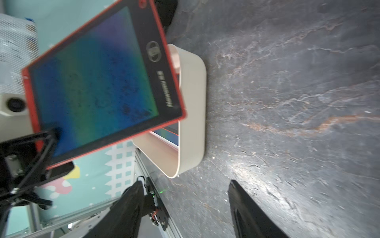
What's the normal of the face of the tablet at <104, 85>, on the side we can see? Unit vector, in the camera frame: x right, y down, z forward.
x=-0.27, y=0.07, z=-0.96
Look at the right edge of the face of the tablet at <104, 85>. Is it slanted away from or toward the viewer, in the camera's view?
toward
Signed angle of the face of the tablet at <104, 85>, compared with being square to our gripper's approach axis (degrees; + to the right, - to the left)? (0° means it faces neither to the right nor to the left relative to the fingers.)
-18
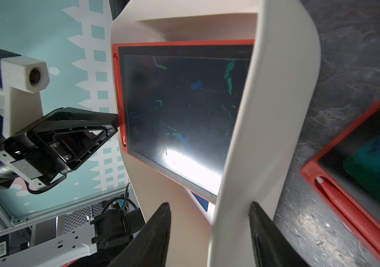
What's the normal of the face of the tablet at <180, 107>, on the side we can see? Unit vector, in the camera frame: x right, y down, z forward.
x=-0.67, y=0.17, z=-0.72
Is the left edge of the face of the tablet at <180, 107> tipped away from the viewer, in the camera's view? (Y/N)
Y
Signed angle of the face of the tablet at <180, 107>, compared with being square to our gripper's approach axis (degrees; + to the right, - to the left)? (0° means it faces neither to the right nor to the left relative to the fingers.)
-35
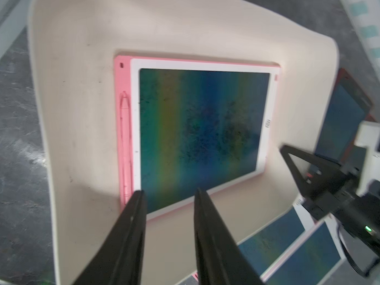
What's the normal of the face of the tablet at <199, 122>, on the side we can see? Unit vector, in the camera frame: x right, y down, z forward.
x=0.59, y=0.33, z=-0.73
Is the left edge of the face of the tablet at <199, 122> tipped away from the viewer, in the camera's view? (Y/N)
N
